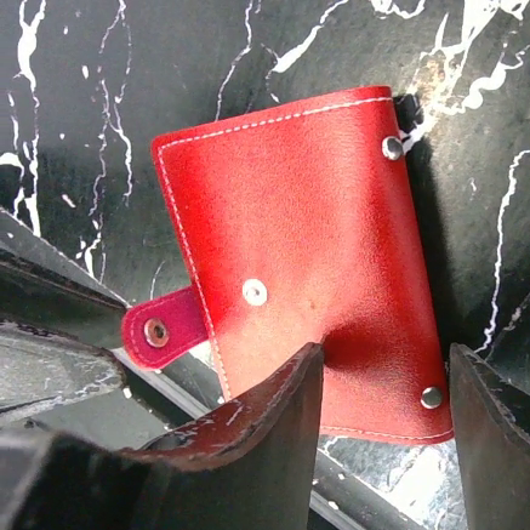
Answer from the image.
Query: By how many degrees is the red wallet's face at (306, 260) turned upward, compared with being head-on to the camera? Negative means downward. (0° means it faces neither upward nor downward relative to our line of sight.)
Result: -18
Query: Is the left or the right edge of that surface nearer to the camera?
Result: Right
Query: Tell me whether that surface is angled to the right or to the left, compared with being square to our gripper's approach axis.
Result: Left
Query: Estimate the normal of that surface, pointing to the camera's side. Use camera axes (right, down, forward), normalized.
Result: x=-0.58, y=0.27, z=-0.77
